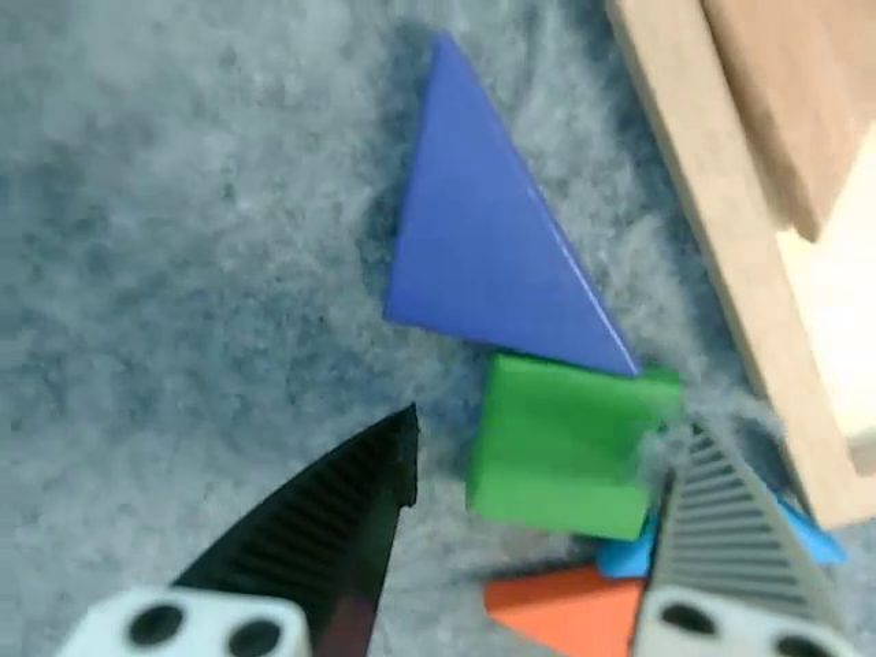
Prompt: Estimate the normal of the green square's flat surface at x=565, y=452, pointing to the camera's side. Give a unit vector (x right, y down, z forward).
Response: [-0.07, 0.38, -0.92]

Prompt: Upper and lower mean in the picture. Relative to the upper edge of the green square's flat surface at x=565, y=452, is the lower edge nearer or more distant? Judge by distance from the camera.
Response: more distant

